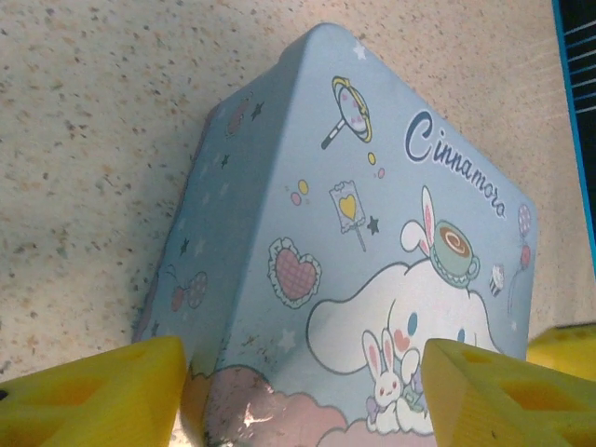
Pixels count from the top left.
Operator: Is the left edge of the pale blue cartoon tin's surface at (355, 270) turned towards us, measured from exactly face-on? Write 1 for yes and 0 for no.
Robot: 1
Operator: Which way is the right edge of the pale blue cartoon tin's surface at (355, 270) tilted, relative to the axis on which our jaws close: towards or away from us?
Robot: Away
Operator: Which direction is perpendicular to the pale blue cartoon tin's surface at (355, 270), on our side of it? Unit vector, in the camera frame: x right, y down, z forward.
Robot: [0.60, -0.04, -0.80]
